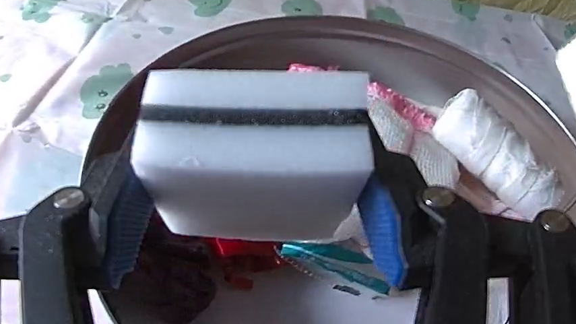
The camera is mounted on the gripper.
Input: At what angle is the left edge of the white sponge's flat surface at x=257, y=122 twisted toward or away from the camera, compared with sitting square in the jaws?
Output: 1° away.
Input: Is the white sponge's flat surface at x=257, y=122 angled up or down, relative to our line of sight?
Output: Up.
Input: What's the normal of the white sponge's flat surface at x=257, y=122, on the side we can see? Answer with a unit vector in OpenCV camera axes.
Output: x=0.06, y=-0.40, z=-0.91
